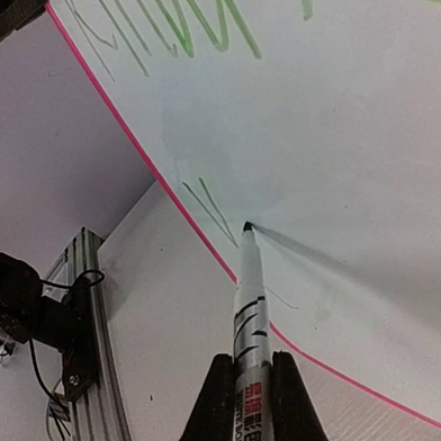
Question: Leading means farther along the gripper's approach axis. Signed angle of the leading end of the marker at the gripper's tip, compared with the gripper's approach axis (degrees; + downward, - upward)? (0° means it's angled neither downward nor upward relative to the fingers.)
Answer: 2

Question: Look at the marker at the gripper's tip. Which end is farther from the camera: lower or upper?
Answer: The upper end

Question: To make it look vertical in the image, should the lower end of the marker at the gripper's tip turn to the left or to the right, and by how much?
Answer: Turn it to the left by 1 degree

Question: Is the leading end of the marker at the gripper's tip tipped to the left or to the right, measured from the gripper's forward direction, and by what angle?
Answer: To the left by 1 degree

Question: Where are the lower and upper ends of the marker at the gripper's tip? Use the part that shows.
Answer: (253, 440) and (250, 222)

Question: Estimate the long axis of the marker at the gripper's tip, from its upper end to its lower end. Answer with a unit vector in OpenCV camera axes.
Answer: (-0.06, 0.52, -0.85)

